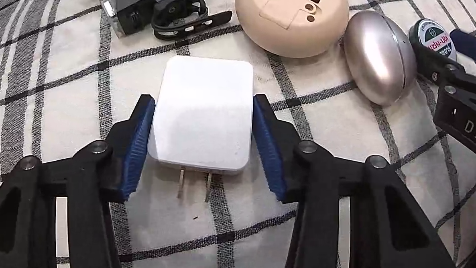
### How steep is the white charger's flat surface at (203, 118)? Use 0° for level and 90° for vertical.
3°

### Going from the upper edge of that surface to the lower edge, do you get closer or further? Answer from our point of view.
closer

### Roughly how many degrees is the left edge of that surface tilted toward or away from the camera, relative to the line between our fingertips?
2° away from the camera

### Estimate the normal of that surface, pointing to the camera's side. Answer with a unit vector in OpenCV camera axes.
(0.11, -0.23, -0.97)

